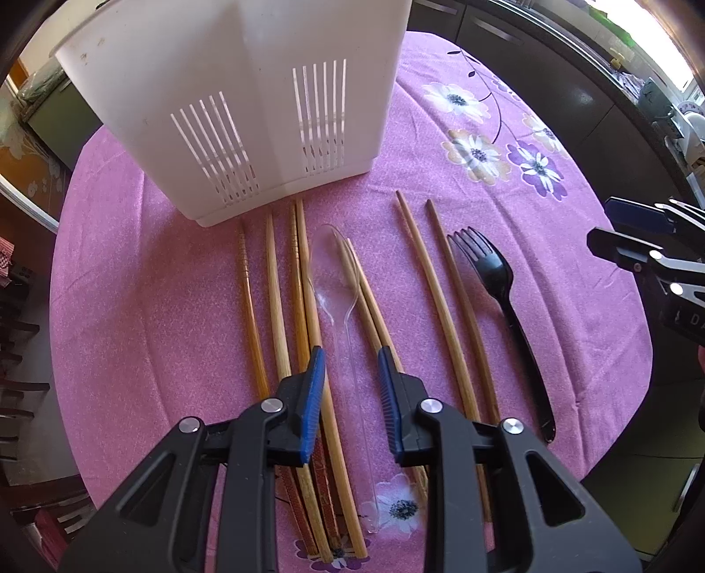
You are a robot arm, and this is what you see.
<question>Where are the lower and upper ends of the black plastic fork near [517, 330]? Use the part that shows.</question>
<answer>[550, 442] and [467, 224]</answer>
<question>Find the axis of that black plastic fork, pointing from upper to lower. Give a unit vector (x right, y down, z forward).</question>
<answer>x=0.42, y=0.89, z=-0.15</answer>
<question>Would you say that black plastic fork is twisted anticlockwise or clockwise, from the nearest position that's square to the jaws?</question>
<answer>anticlockwise</answer>
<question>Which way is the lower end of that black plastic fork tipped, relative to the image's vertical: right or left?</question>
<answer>right</answer>
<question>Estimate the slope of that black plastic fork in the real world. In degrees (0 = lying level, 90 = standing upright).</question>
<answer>5 degrees</answer>
